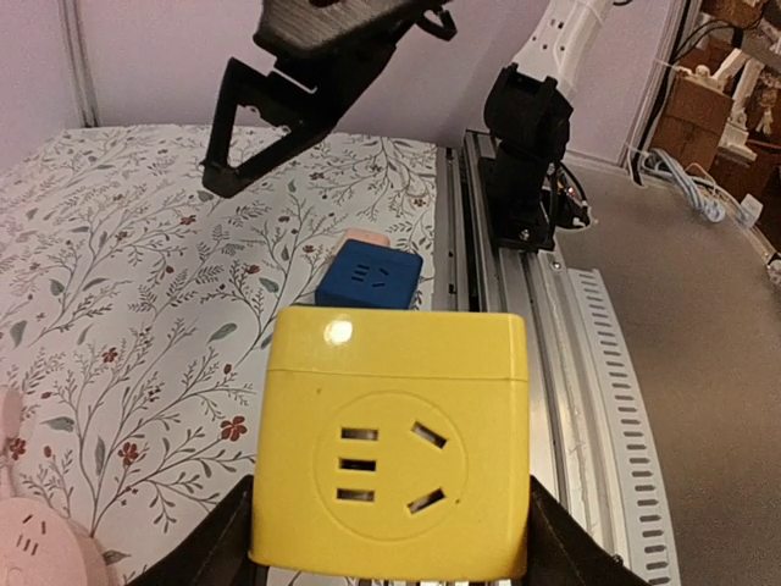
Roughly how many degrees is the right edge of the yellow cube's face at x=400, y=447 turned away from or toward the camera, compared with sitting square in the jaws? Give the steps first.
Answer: Normal (right, down, forward): (-0.05, -0.39, -0.92)
Line between the fingertips: (1.00, 0.00, 0.01)
Result: 3° toward
